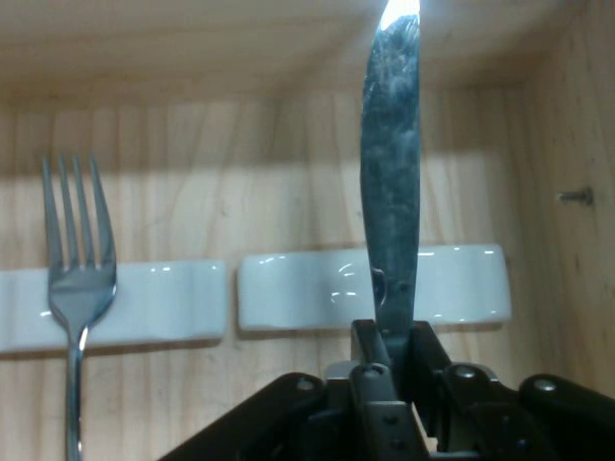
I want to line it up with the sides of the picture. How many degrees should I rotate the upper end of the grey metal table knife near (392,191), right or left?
Turn it right by 1°
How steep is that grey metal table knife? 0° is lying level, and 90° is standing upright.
24°
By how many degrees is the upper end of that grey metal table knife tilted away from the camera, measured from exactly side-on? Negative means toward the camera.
-6
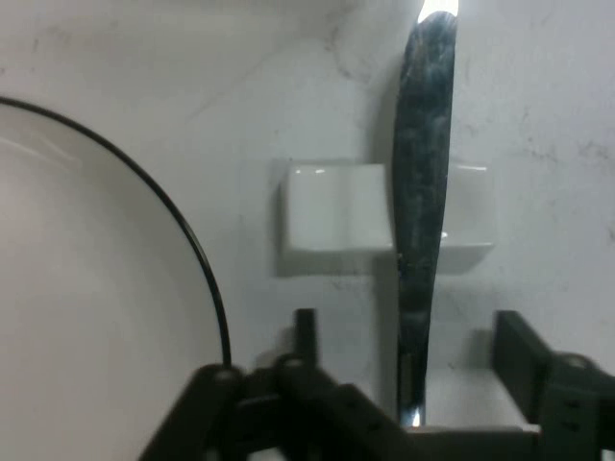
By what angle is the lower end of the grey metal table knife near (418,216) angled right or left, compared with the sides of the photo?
Left by 2°
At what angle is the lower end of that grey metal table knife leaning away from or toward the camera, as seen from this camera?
Toward the camera by 5°
